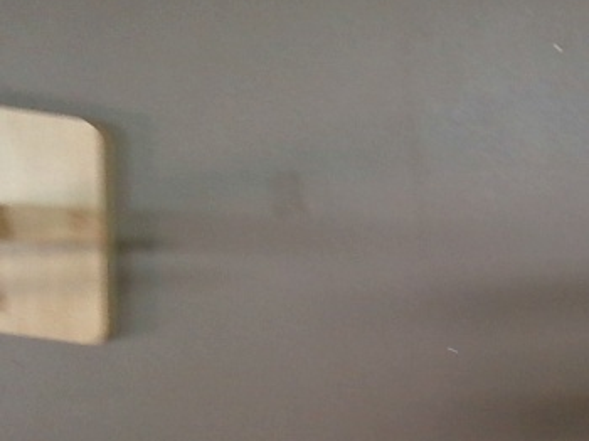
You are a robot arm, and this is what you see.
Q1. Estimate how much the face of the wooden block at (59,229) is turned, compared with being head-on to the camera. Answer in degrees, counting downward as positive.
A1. 7

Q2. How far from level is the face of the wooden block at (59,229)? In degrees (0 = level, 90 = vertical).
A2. 1 degree

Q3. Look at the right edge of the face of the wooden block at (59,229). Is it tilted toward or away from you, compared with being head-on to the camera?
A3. toward

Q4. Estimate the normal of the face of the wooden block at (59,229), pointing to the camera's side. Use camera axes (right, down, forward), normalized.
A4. (-0.37, 0.06, -0.93)

